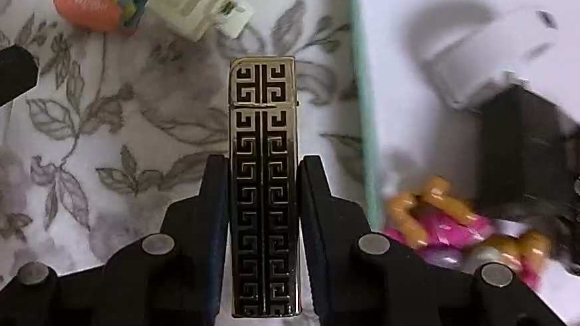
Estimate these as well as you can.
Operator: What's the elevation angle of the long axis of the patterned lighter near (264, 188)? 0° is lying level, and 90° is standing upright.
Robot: 9 degrees
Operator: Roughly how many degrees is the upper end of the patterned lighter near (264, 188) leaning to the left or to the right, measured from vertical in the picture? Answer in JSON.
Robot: {"direction": "left", "degrees": 2}
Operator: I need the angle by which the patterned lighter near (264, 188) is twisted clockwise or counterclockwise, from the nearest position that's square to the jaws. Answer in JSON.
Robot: {"direction": "CCW", "degrees": 2}
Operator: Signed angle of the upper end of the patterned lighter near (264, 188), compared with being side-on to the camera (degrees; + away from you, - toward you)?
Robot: -6
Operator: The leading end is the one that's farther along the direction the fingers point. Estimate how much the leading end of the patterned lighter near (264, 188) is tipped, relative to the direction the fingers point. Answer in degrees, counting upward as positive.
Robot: 63
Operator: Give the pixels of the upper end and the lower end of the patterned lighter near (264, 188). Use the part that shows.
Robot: (260, 56) and (268, 318)
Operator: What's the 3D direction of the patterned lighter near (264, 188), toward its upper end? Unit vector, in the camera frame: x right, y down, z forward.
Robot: (-0.04, -1.00, -0.03)
